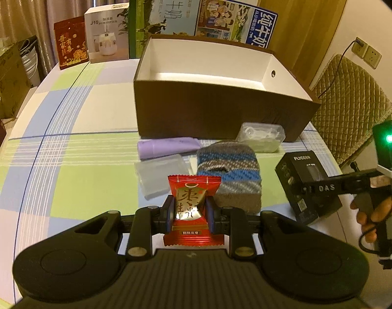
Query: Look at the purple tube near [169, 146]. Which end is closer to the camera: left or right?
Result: Left.
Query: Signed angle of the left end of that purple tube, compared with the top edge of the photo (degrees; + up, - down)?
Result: -7
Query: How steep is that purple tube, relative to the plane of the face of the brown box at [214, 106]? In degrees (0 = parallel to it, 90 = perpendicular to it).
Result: 13°.
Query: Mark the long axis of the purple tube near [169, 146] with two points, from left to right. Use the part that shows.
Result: [137, 150] and [200, 143]
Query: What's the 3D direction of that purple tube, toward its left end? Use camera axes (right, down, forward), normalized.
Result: x=-0.92, y=0.12, z=-0.37
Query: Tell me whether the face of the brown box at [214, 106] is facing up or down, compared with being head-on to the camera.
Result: Down.
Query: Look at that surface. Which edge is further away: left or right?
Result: Right.
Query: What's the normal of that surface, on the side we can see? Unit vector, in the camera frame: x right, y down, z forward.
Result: x=0.09, y=0.81, z=-0.58
